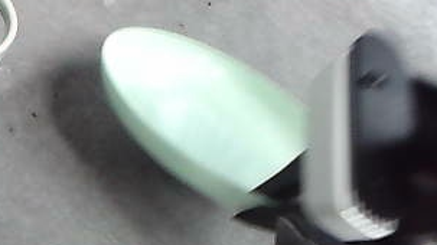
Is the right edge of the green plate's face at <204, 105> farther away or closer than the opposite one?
farther away
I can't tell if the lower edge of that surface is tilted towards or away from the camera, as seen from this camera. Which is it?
towards
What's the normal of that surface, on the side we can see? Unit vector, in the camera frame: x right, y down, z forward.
[0.45, -0.62, -0.64]
